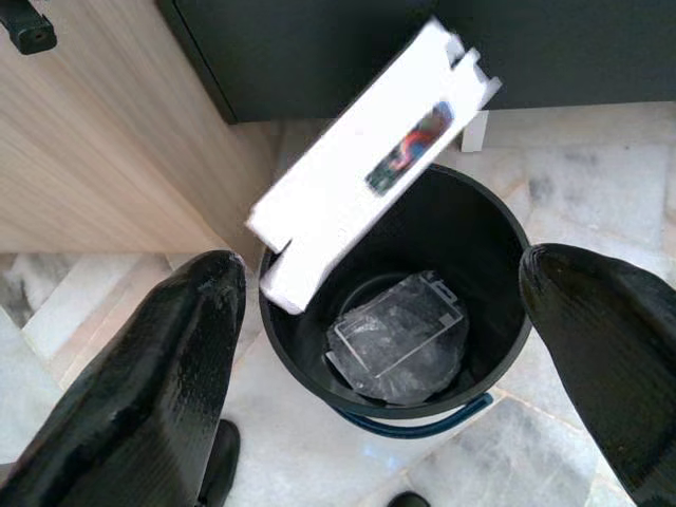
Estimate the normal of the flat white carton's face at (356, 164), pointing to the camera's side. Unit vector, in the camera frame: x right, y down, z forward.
[0.21, 0.20, -0.96]
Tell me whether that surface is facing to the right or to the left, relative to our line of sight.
Right
